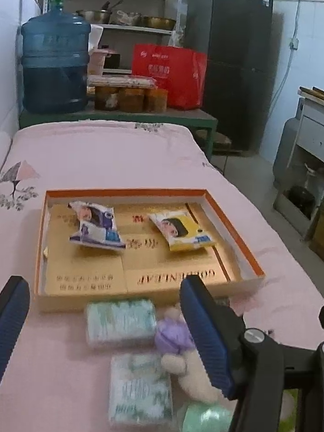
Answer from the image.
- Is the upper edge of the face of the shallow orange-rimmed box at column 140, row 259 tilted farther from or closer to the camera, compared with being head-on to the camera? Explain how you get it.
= Normal (right, down, forward): (0.17, -0.81, -0.57)
Result: Farther
